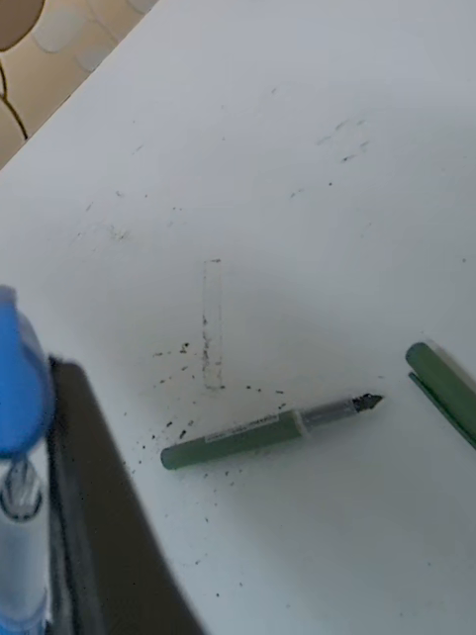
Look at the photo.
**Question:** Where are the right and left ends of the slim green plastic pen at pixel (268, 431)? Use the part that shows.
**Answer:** (382, 397) and (161, 462)

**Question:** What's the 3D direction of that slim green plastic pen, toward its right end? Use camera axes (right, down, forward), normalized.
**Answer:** (0.90, -0.35, -0.24)

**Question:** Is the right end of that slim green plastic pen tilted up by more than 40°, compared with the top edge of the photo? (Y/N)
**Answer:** N

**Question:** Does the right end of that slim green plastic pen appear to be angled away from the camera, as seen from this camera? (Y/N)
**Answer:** N

